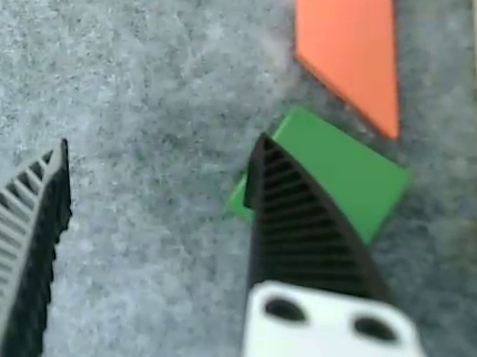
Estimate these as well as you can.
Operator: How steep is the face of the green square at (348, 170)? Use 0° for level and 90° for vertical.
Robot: 1°.
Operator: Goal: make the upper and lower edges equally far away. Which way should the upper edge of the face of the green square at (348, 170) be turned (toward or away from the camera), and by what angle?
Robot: 0°.
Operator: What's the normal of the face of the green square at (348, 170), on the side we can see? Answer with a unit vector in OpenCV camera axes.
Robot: (0.02, 0.03, -1.00)
